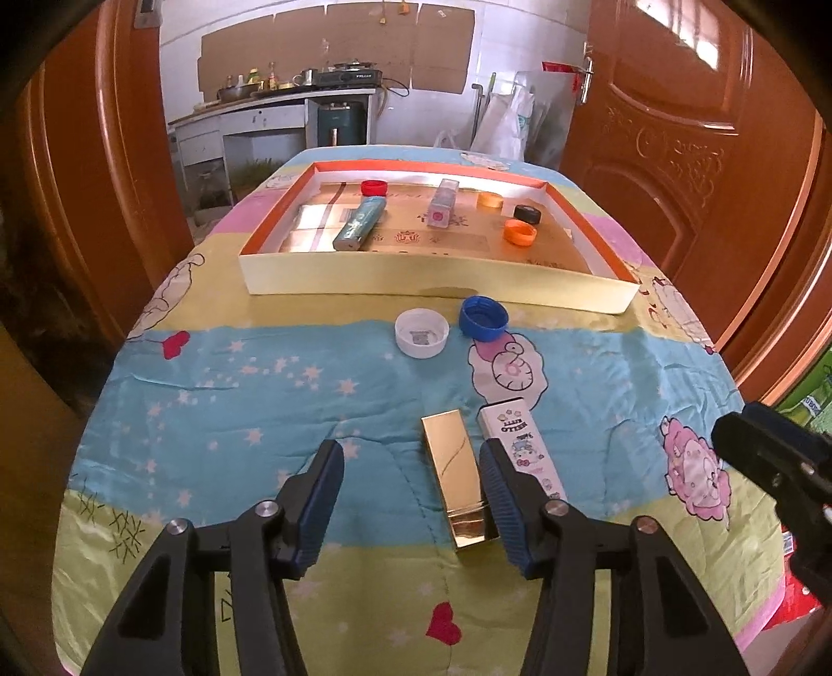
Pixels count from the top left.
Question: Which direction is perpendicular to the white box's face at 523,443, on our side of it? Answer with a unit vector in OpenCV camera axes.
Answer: (0.05, -0.70, -0.71)

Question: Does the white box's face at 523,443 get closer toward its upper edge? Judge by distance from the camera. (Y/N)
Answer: N

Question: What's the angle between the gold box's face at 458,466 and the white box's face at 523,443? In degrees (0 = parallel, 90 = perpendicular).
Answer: 5 degrees

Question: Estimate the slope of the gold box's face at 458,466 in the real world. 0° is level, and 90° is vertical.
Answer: 6 degrees

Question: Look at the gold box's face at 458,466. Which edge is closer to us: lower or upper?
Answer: Lower

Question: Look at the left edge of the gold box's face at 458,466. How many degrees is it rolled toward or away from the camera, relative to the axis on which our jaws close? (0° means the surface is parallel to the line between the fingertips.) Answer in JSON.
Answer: {"direction": "away", "degrees": 2}

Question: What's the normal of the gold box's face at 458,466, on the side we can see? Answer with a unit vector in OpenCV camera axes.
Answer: (-0.02, -0.66, -0.75)

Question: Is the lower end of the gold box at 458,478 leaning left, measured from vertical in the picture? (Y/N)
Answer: N

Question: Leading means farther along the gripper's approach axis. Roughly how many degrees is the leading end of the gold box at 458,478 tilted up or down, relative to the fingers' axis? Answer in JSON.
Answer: {"direction": "up", "degrees": 38}

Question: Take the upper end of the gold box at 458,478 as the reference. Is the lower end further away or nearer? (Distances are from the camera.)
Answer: Nearer

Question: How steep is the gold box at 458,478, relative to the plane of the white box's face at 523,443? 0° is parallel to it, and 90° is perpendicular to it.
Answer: 3 degrees

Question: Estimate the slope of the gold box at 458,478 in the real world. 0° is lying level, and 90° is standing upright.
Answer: 1 degree

